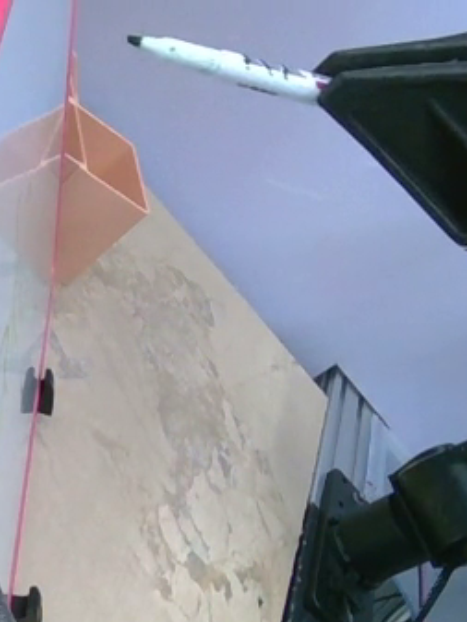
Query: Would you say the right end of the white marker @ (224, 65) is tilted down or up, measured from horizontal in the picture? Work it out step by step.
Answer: Ends: right (324, 93); left (128, 38)
Result: down
